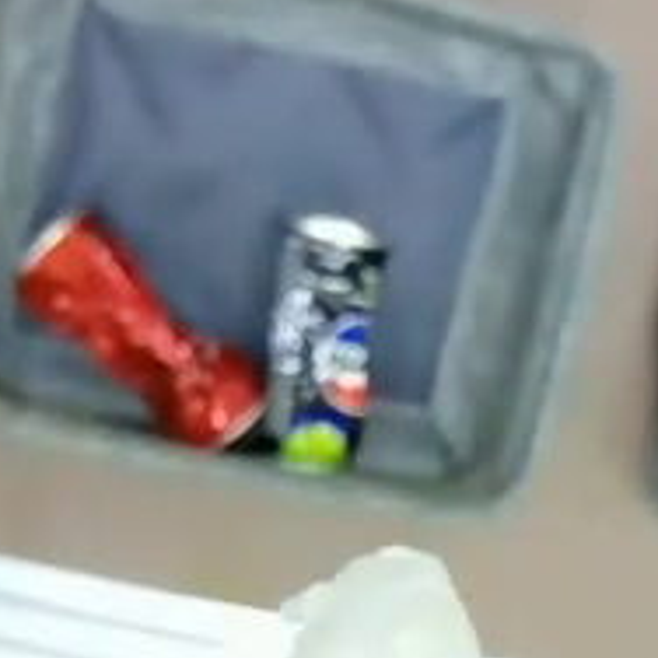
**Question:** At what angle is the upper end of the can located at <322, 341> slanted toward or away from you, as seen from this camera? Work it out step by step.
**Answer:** Ends: upper <336, 215>; lower <308, 468>
Axis, lower to upper (right, down, forward): [0.11, -0.99, -0.09]
Result: 6 degrees toward me.

